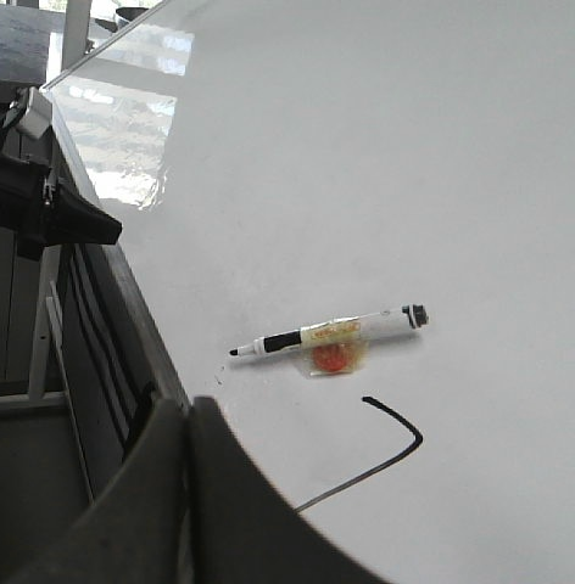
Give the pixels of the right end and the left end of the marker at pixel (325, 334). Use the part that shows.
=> (427, 315) and (230, 352)
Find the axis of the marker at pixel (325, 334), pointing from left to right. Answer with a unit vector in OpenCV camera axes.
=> [0.95, -0.22, -0.21]
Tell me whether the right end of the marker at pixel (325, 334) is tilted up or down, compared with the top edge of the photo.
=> Up.
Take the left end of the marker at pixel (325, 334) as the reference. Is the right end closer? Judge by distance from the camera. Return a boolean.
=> True
